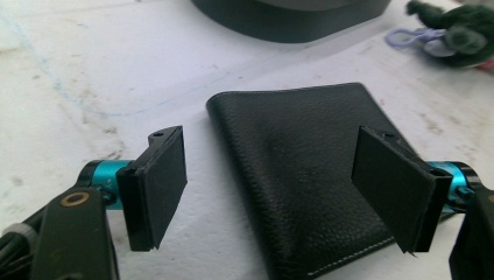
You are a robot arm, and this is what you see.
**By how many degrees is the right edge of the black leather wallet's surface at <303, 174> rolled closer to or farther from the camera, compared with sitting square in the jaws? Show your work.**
Normal (right, down, forward): (0.24, -0.59, -0.77)
Line between the fingertips: (1.00, 0.01, 0.00)
Result: 14° farther

